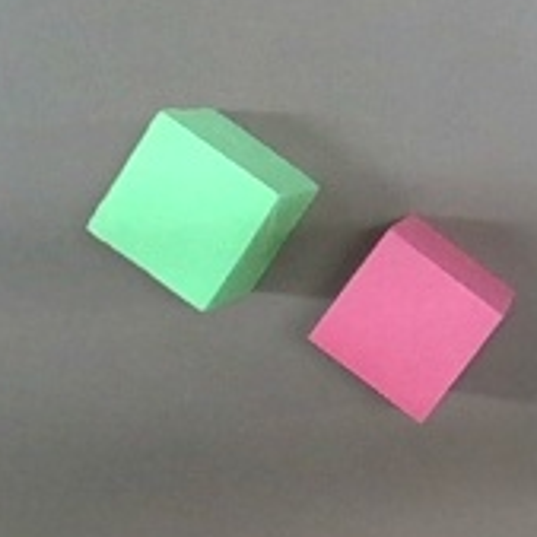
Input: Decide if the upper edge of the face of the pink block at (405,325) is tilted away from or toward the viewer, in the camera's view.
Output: Toward
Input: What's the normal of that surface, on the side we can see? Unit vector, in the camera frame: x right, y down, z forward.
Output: [-0.31, 0.15, -0.94]
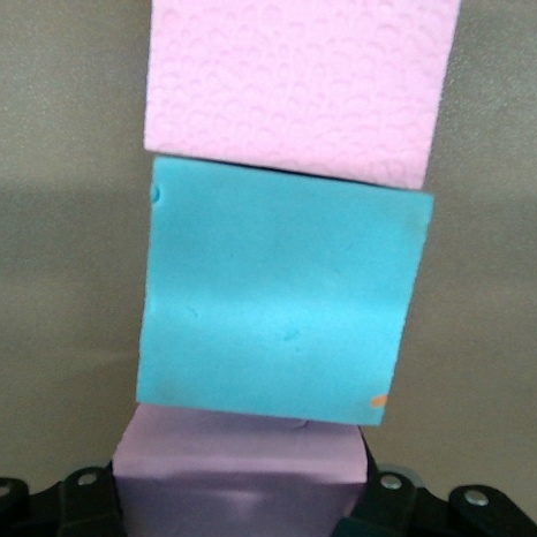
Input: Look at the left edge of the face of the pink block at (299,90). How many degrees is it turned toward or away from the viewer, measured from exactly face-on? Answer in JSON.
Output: {"direction": "toward", "degrees": 5}
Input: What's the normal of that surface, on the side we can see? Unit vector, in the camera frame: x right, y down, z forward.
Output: [0.03, 0.28, -0.96]
